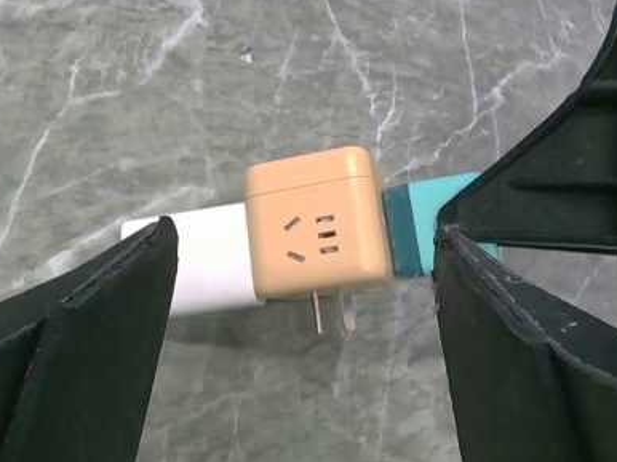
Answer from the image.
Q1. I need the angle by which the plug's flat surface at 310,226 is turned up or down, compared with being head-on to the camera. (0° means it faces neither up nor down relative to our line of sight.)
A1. 8° up

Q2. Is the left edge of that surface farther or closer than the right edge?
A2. farther

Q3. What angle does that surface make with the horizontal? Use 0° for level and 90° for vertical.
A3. 45°

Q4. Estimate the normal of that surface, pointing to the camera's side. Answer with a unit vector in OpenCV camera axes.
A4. x=-0.24, y=-0.13, z=-0.96

